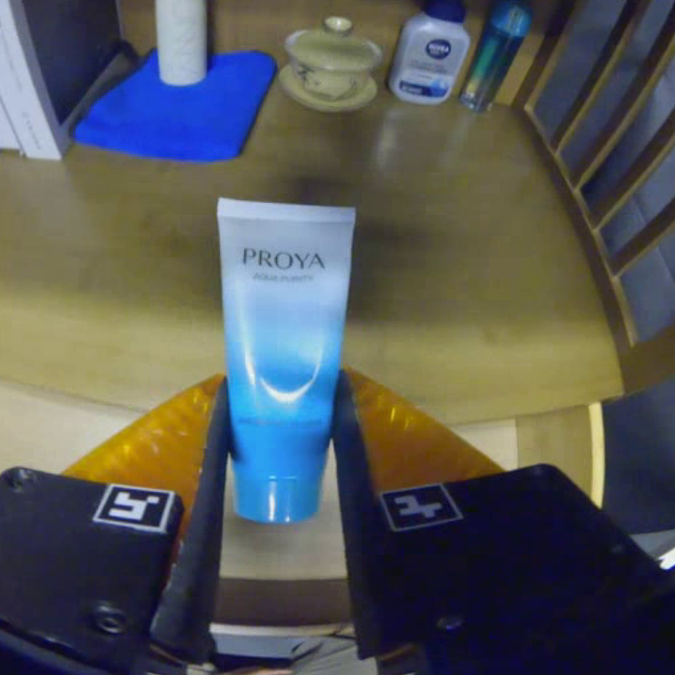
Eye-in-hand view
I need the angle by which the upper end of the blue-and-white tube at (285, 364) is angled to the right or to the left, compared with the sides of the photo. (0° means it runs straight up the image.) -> right by 2°
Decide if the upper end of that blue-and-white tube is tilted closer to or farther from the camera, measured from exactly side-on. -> closer
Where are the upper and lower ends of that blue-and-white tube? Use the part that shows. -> (289, 199) and (280, 524)
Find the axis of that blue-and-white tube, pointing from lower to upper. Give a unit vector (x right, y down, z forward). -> x=0.04, y=-0.94, z=-0.33
